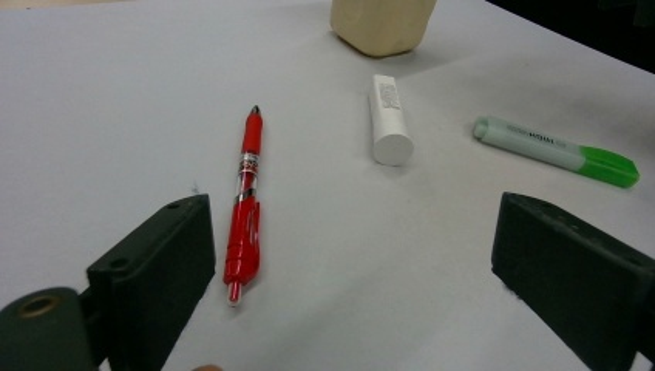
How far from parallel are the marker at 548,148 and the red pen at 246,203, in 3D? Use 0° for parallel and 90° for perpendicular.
65°
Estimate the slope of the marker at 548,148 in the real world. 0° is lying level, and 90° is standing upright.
1°
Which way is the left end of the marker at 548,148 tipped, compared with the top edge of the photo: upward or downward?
upward
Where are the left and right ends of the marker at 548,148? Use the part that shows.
475,124 and 638,178
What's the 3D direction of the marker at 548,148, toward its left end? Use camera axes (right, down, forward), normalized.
(-0.93, -0.34, 0.11)
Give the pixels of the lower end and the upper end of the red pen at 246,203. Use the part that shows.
238,305 and 254,105
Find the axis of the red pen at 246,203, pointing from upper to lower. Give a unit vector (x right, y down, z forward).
(0.10, 0.74, -0.66)
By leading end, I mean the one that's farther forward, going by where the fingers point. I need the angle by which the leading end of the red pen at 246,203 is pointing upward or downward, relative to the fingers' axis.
31° upward
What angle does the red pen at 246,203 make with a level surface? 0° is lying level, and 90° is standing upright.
1°
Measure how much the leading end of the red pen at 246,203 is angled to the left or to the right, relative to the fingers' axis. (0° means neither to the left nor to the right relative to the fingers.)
7° to the left
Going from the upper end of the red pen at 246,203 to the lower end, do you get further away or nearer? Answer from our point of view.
nearer
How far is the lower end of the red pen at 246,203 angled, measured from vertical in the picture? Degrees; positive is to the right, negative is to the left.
-4
